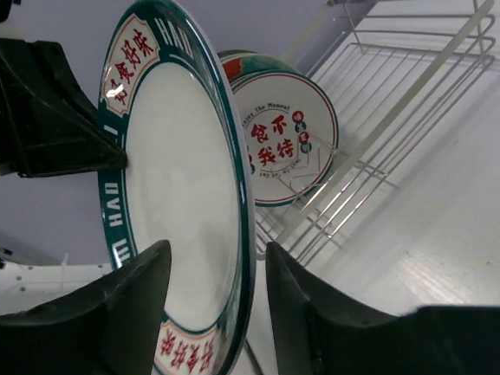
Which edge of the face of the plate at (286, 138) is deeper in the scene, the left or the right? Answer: The right edge
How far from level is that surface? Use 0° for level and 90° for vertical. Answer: 68 degrees
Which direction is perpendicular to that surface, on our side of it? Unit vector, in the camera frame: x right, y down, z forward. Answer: (0.09, 0.26, -0.96)
